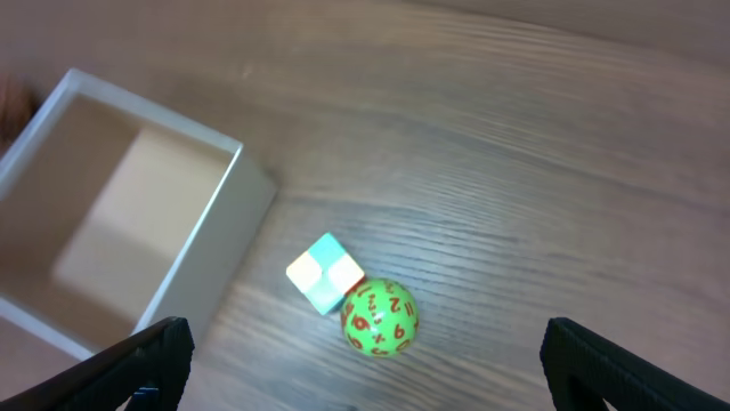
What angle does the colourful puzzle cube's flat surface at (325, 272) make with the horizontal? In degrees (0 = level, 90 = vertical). 1°.
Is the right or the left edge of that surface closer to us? The right edge.
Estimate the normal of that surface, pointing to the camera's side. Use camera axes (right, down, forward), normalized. (-0.07, -0.25, -0.97)
